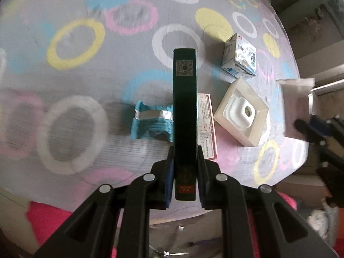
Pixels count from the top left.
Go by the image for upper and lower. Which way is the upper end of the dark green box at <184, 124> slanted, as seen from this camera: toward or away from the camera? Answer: toward
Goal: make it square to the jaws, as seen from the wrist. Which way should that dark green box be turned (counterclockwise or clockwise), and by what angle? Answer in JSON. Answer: {"turn": "clockwise", "degrees": 1}
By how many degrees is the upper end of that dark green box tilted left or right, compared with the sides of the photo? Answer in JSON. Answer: {"direction": "none", "degrees": 0}
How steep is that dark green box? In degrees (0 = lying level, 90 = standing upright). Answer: 13 degrees
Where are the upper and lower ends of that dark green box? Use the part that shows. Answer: <184, 48> and <185, 201>
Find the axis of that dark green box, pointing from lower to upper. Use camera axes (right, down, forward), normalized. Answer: x=-0.02, y=-0.99, z=-0.17
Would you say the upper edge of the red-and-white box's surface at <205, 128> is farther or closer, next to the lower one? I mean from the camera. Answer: farther
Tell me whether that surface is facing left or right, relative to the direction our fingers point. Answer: right
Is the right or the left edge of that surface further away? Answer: the right edge
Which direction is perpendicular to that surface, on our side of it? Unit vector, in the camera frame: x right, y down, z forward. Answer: x=0.31, y=-0.13, z=-0.94
